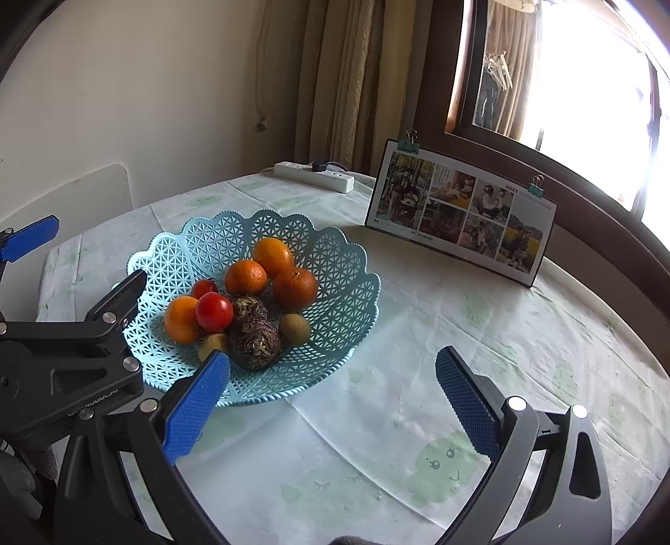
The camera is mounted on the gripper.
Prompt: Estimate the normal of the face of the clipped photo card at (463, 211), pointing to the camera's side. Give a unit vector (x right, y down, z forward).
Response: [-0.33, 0.24, -0.91]

